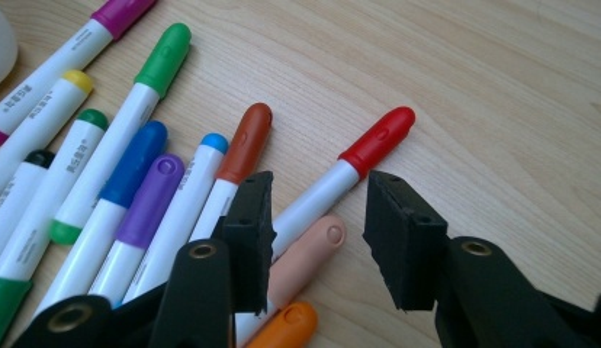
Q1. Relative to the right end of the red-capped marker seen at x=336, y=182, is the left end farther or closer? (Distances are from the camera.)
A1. closer

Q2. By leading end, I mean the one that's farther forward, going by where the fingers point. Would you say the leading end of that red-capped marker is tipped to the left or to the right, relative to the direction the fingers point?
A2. to the right

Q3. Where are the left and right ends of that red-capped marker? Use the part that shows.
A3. x=264, y=249 and x=412, y=111

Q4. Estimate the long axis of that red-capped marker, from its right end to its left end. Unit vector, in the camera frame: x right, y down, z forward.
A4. [-0.73, 0.65, -0.20]

